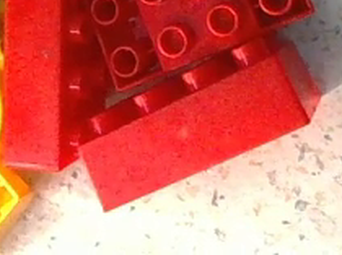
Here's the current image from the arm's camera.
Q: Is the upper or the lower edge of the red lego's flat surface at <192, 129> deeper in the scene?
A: The lower edge.
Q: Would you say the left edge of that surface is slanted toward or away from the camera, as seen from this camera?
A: Away from the camera.
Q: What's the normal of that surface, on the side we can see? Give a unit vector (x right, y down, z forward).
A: (-0.29, 0.26, -0.92)
